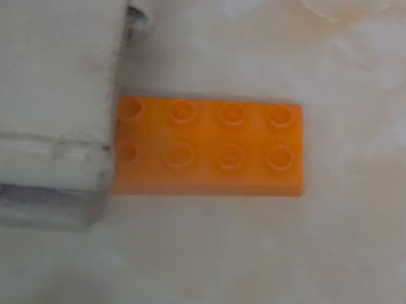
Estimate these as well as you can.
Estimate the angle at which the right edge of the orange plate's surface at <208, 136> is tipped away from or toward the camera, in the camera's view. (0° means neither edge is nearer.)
Toward by 7 degrees.
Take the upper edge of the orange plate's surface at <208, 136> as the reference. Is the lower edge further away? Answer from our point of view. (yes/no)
No.
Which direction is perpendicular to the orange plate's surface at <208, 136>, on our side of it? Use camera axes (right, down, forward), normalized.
[-0.12, -0.44, -0.89]
